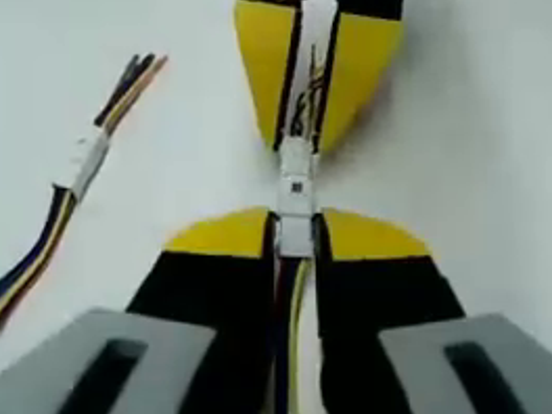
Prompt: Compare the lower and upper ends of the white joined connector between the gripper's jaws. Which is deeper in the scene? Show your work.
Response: Ends: upper [298, 137]; lower [295, 258]
Axis, lower to upper (right, down, forward): [0.05, -0.84, 0.54]
Result: upper

